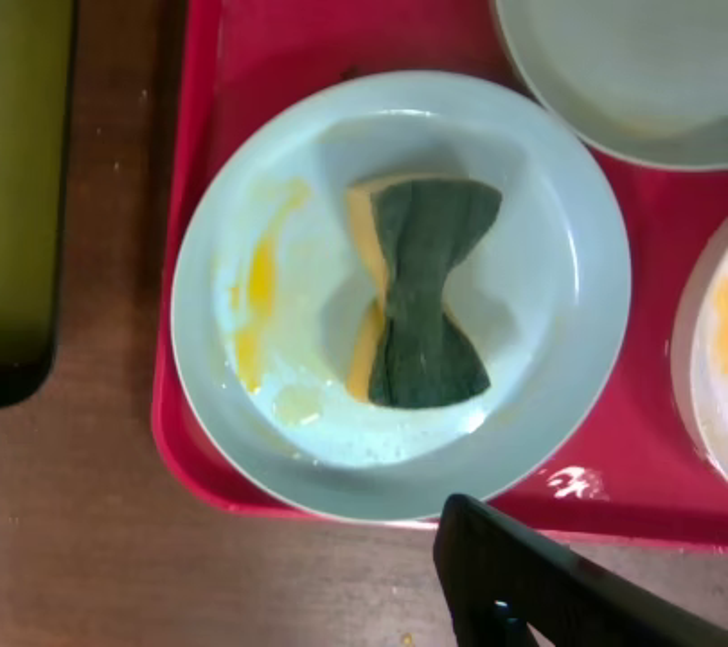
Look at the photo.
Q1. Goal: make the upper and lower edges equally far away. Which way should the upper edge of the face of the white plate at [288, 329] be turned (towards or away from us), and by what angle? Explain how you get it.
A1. Normal (right, down, forward): [0.32, 0.19, -0.93]
Result: Turn it away from us by 12 degrees

